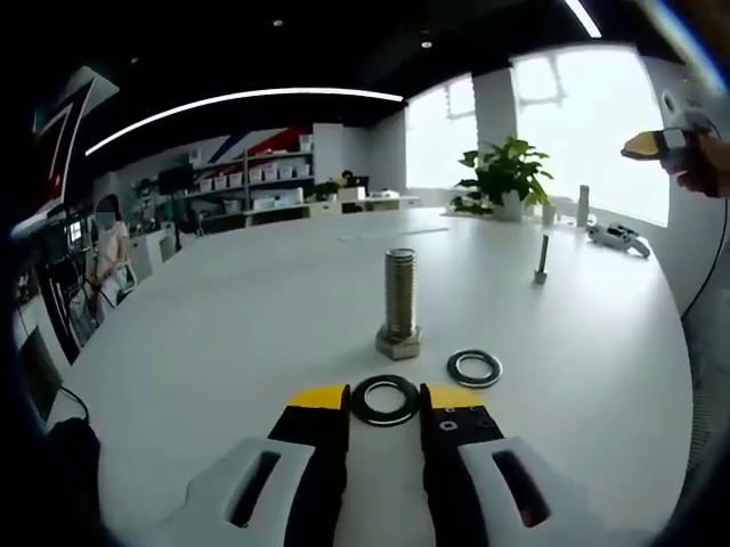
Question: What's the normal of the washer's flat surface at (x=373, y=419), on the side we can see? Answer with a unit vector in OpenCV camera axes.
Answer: (-0.02, -0.92, -0.40)

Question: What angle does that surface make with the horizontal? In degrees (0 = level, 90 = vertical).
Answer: 4°

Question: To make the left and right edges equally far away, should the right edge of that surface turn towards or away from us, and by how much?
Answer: turn it 1° away from us

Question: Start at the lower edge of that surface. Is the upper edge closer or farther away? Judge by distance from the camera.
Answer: farther away

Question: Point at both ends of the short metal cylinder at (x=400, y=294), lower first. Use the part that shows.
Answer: (x=400, y=340) and (x=399, y=248)

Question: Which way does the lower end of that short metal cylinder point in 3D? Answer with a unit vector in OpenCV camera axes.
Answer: (0.06, 0.95, 0.31)

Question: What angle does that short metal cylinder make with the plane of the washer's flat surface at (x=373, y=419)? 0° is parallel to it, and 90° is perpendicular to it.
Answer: 84°

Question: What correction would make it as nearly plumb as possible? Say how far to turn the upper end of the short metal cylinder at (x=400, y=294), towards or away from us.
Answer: turn it 2° towards us

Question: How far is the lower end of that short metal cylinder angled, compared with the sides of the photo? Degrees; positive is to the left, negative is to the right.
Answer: -1

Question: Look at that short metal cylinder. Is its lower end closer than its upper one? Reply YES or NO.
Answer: NO

